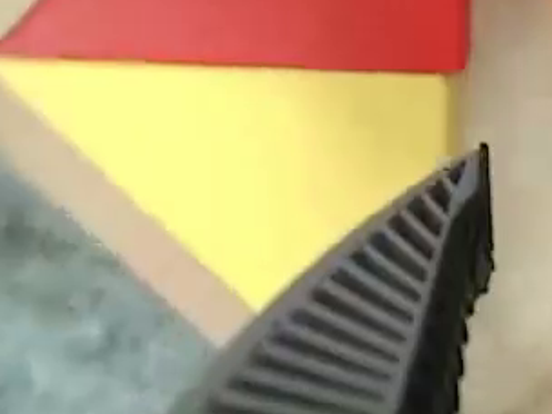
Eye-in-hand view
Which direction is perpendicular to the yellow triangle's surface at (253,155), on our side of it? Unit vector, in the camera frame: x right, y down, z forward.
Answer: (-0.34, 0.34, -0.88)
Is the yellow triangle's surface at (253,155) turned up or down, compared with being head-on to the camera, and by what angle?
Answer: Down by 18°.
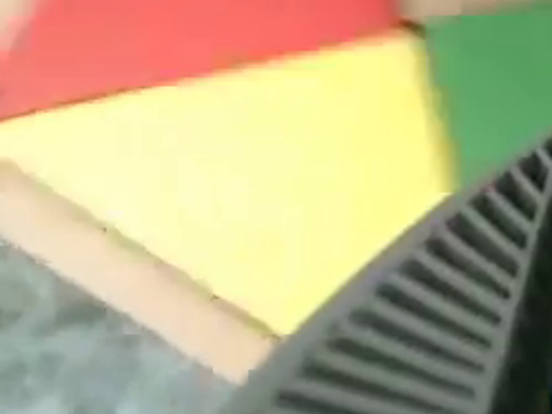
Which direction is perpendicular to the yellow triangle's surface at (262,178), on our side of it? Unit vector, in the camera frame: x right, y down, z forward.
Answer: (-0.46, 0.27, -0.85)
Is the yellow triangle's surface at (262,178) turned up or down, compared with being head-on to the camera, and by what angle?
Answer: Down by 16°.
